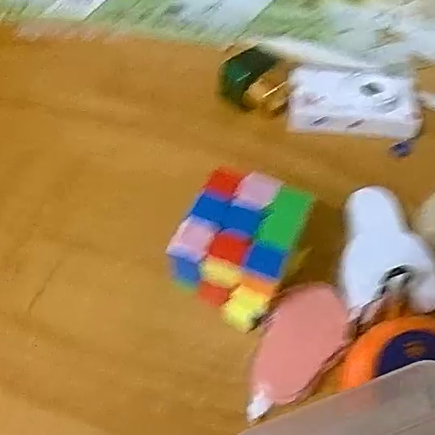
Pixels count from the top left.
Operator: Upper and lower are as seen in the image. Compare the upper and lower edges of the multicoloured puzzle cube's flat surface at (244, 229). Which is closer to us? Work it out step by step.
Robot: Normal (right, down, forward): (-0.01, -0.56, -0.83)
Result: Lower
